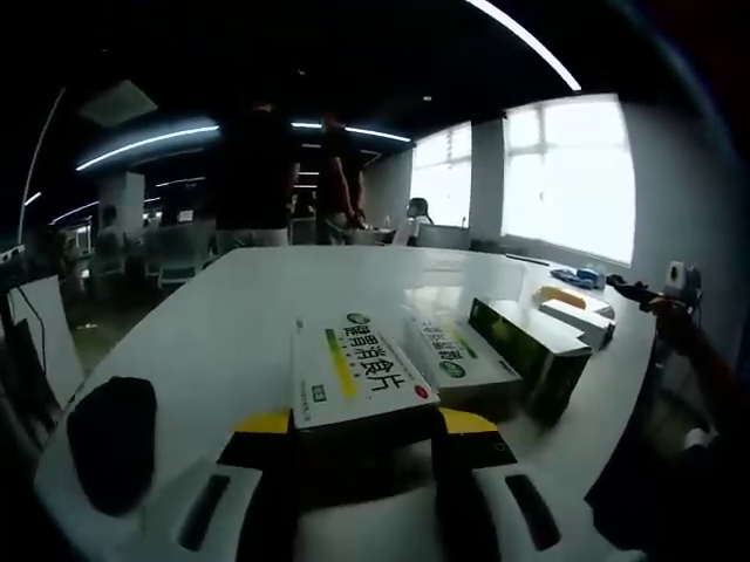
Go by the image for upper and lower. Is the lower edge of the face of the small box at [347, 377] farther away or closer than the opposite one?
closer
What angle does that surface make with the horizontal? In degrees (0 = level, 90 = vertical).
6°
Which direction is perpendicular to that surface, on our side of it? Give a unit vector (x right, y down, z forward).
[-0.03, -0.96, -0.29]
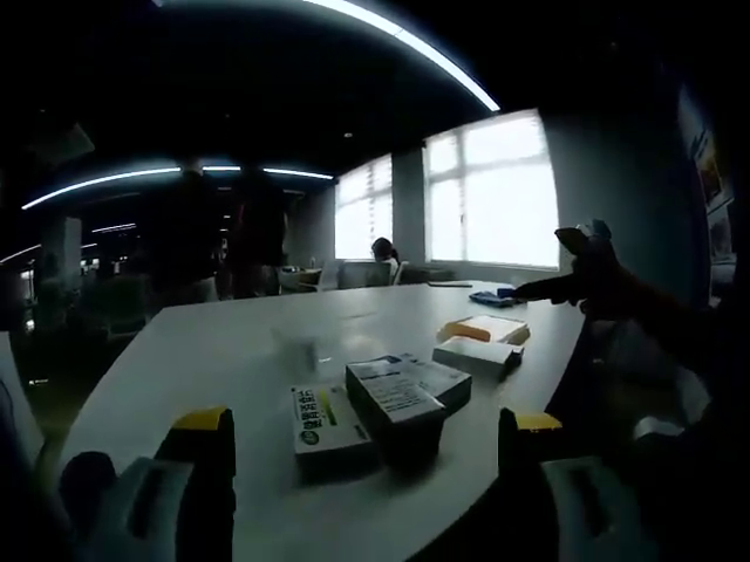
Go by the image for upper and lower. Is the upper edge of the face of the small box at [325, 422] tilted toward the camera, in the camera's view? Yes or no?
no
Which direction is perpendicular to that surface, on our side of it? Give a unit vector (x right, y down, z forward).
[0.00, -1.00, -0.07]
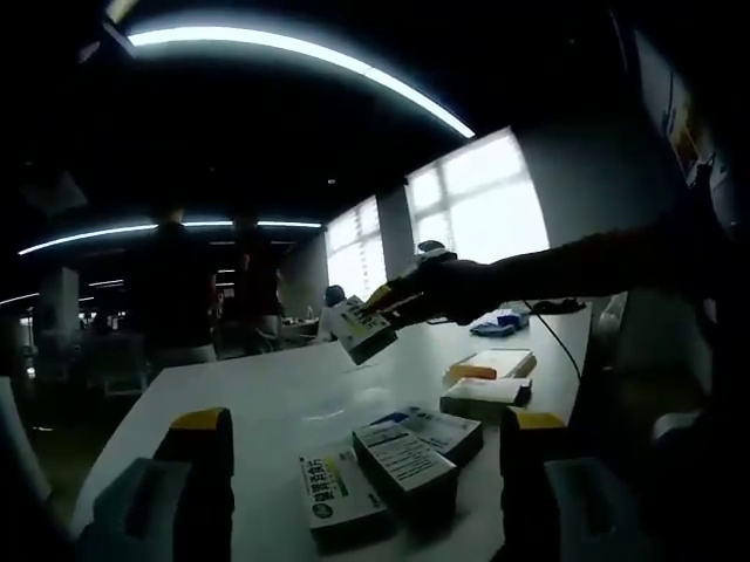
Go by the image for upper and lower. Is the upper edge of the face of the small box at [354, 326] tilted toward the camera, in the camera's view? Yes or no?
no
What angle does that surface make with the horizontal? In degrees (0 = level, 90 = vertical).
37°
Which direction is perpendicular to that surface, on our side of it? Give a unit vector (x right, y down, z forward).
[-0.38, -0.80, -0.45]
